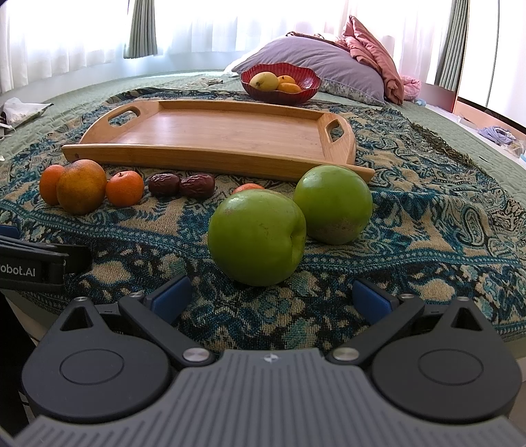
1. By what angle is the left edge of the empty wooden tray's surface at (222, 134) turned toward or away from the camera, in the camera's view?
Toward by 1°.
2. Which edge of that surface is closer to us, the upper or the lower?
Lower.
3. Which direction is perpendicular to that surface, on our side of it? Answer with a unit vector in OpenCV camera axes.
x=0.07, y=-0.79, z=-0.61
